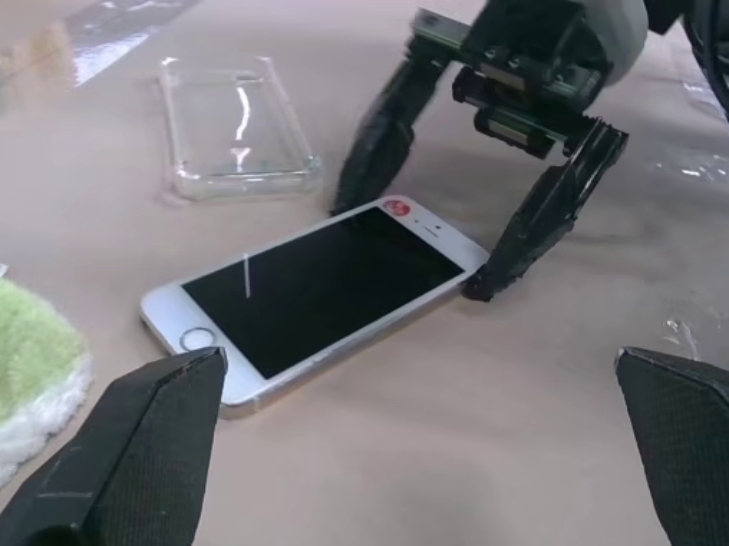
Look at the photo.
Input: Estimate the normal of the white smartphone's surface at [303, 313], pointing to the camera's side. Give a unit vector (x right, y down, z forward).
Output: x=0.11, y=-0.76, z=-0.64
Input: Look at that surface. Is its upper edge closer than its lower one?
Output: no
